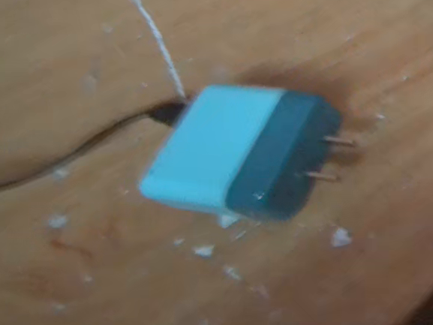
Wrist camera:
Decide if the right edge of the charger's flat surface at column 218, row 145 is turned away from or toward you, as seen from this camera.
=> Toward
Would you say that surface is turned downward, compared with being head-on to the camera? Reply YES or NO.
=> NO
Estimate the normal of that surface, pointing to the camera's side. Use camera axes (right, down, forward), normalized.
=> [-0.54, -0.30, -0.78]
